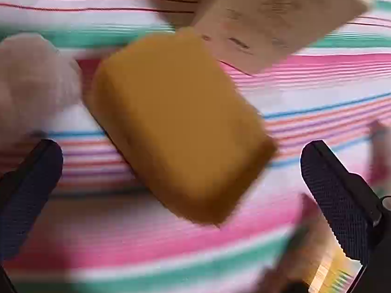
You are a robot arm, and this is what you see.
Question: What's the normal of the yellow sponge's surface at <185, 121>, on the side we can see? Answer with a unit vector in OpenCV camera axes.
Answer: x=0.45, y=0.09, z=-0.89

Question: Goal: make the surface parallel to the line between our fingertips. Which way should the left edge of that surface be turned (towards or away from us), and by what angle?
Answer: turn it 23 degrees away from us

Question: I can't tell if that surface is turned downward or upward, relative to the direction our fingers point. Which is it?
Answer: upward

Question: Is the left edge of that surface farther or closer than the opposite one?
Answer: closer

